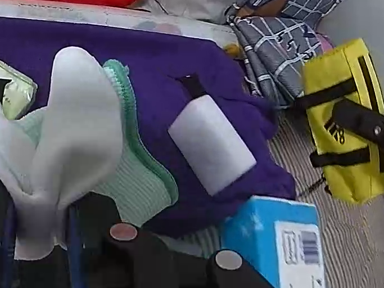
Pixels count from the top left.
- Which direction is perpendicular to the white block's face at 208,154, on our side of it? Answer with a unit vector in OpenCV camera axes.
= (-0.62, 0.34, -0.70)
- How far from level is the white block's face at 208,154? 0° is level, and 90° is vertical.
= 90 deg
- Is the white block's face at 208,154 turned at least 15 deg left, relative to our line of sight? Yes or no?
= yes
